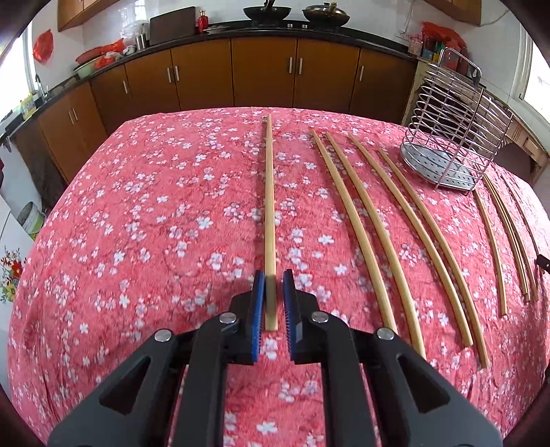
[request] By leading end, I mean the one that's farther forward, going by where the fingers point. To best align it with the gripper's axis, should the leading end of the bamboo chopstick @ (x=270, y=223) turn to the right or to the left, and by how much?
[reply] turn it 1° right
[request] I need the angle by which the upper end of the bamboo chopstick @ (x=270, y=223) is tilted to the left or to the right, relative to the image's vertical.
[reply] 1° left
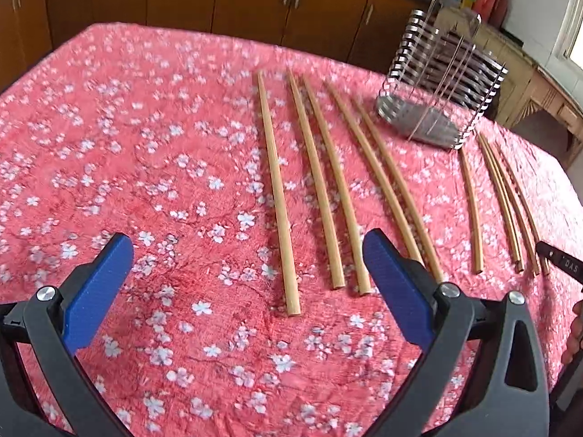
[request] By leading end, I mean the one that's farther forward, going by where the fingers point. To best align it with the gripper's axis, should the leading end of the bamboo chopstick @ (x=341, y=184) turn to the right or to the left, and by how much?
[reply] 0°
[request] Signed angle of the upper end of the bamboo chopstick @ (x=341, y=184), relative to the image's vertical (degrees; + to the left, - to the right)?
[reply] 16
